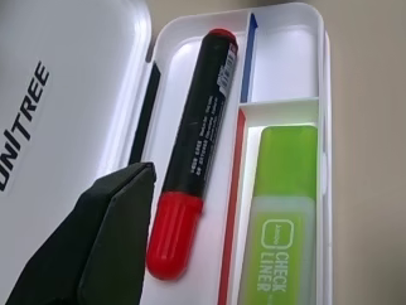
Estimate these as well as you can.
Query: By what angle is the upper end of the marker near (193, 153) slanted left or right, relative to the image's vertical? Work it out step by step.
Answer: Ends: upper (224, 29); lower (161, 279)
Result: 14° right
